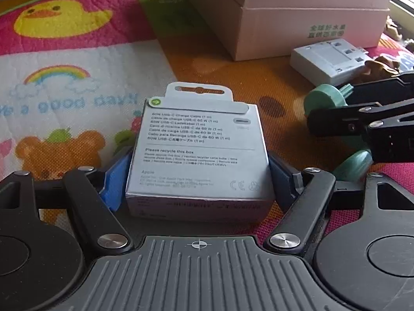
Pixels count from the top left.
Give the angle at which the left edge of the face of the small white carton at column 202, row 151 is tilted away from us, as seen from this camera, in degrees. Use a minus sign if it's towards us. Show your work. Normal (right, down, forward): [0.08, -0.62, -0.78]
Result: -5
